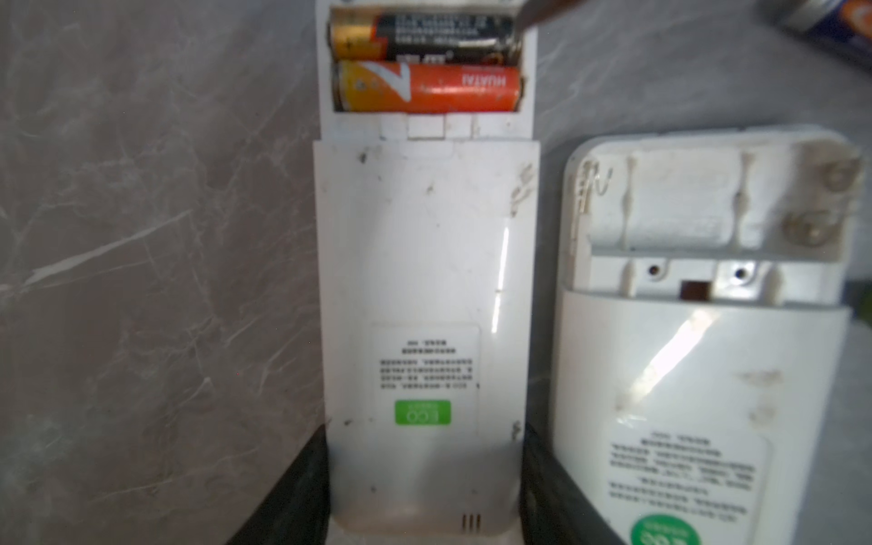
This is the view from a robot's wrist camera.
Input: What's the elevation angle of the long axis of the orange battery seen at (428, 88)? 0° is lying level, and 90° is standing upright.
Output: 18°
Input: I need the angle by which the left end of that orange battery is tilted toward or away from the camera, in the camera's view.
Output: toward the camera by 2°
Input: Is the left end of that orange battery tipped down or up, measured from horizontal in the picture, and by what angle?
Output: up by 1°
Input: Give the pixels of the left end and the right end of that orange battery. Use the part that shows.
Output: (333, 87) and (522, 90)
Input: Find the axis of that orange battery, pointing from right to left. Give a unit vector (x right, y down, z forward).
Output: (-1.00, 0.00, -0.06)
